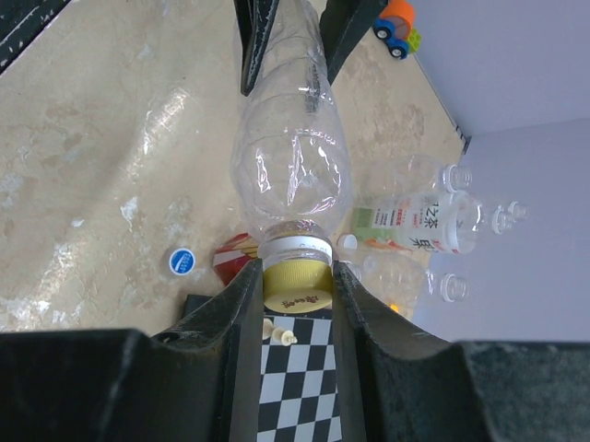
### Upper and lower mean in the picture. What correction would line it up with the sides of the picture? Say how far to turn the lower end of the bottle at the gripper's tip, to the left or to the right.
0 degrees.

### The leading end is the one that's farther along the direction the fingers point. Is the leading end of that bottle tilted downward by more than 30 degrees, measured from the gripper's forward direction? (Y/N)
N

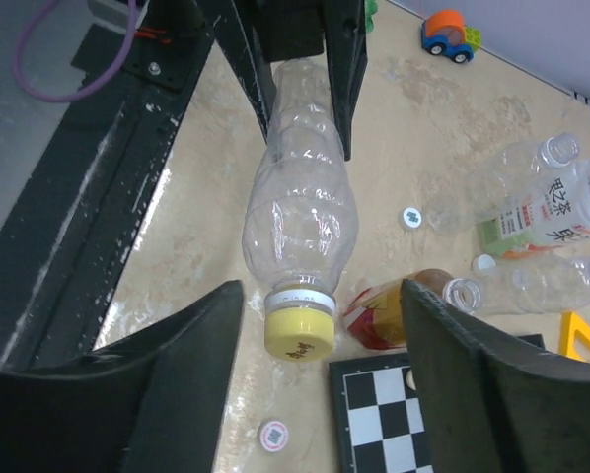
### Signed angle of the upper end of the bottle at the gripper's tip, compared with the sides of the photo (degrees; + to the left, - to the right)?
-2

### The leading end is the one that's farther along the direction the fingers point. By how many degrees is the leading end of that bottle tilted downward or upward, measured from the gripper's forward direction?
Up by 9 degrees.

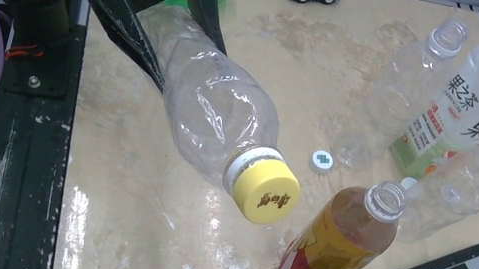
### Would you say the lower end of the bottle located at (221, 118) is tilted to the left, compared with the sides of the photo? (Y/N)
N

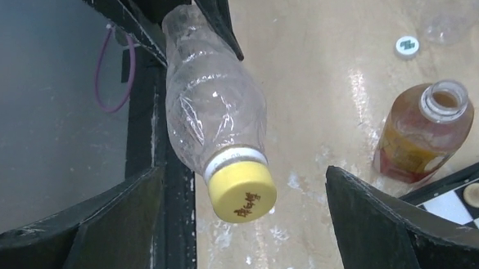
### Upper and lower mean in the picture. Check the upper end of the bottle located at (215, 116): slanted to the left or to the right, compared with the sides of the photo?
Left.

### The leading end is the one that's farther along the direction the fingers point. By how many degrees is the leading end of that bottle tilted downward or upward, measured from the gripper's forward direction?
Down by 1 degree.

